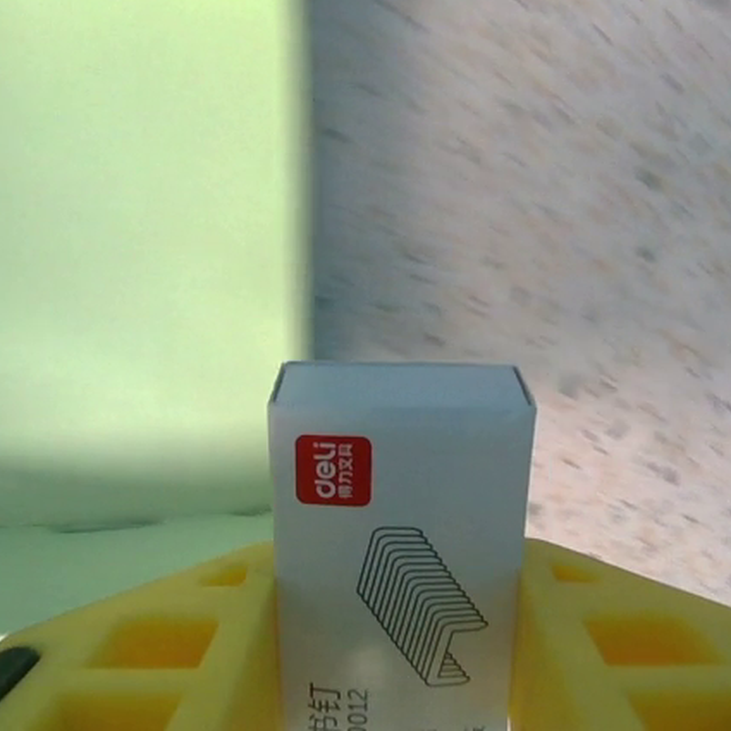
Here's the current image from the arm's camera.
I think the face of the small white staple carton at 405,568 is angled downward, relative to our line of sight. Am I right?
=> yep
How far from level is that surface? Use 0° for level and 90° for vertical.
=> 10°
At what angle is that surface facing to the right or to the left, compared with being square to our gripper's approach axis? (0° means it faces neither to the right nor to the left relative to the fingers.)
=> 0°
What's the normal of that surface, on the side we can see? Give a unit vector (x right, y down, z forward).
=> [-0.03, 0.31, -0.95]
